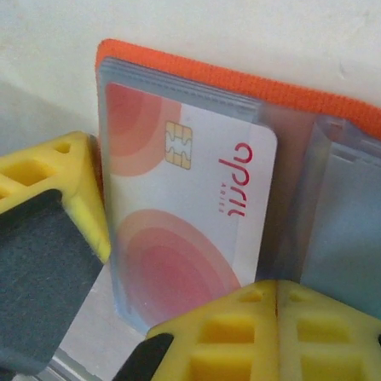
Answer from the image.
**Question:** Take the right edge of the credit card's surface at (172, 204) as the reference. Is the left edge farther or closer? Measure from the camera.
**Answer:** farther

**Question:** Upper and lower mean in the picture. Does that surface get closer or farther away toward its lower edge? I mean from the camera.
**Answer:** farther away

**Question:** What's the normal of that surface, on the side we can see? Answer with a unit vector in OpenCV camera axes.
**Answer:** (-0.59, 0.36, -0.72)

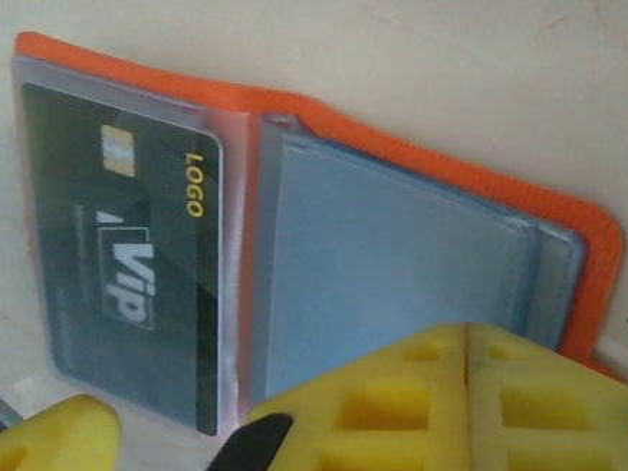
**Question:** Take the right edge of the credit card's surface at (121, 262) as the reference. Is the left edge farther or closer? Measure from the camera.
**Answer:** farther

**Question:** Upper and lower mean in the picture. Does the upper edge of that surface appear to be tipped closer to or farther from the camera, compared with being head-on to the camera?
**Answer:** closer to the camera

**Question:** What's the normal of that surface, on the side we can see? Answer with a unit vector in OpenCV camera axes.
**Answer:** (-0.51, 0.42, -0.75)

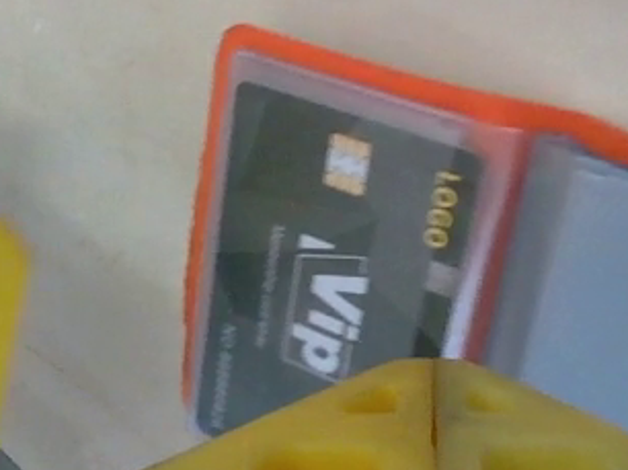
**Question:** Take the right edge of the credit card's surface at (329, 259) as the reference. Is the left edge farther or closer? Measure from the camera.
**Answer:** farther

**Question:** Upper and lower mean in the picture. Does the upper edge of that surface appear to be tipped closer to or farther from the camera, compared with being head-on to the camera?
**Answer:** closer to the camera

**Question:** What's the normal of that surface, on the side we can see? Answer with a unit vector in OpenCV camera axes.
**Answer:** (-0.52, 0.31, -0.80)

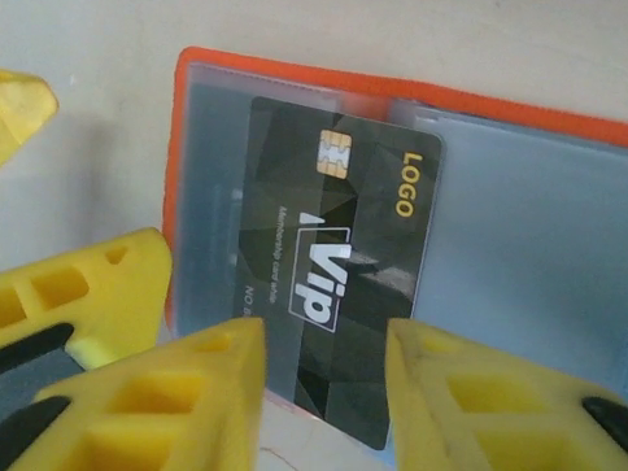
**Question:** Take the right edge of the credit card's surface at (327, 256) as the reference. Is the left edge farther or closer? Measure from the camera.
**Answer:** farther

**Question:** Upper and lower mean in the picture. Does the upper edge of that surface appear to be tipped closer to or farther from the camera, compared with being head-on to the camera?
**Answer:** closer to the camera

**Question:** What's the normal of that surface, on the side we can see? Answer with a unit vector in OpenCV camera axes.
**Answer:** (-0.64, 0.21, -0.74)

